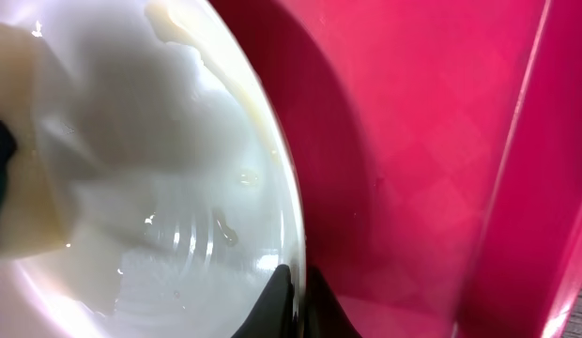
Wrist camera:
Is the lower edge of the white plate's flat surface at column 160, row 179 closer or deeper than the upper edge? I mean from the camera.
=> Deeper.
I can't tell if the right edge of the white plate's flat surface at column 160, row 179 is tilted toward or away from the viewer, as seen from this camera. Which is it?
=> Toward.
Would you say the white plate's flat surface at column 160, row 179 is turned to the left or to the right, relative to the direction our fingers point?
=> Left.
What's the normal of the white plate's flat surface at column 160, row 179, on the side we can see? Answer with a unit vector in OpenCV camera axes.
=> [-0.31, 0.22, -0.93]
